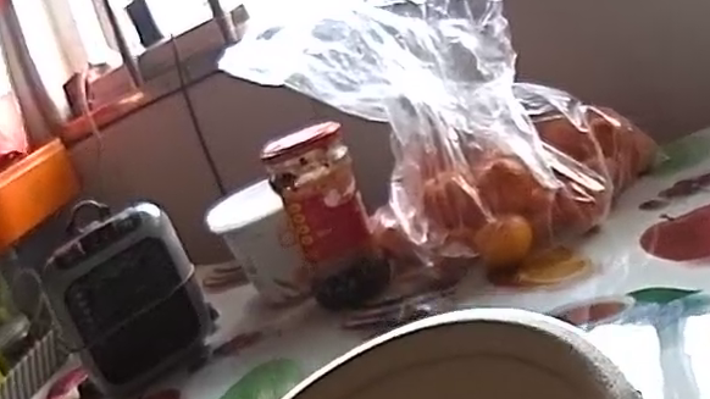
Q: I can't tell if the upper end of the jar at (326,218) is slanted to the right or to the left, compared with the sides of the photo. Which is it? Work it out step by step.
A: Ends: upper (297,130); lower (358,306)
Result: To the left
